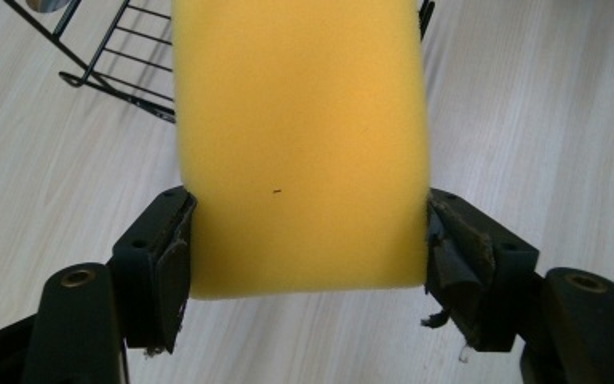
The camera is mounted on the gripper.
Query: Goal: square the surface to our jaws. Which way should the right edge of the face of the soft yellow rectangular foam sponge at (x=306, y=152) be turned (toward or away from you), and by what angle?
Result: turn it away from me by 3 deg
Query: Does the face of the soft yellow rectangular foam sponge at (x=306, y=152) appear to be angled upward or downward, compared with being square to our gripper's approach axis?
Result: upward
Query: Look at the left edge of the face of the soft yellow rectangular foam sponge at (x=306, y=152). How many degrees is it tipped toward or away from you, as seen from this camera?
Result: toward me by 2 deg
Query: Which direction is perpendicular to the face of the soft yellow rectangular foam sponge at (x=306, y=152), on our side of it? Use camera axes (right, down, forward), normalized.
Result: (0.04, 0.01, -1.00)
